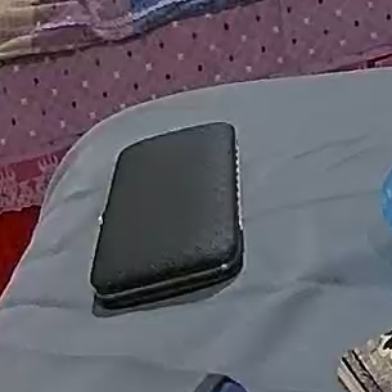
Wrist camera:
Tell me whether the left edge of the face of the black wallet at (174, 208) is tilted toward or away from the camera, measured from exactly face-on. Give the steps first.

Normal (right, down, forward): (-0.27, -0.83, -0.48)
Result: away from the camera

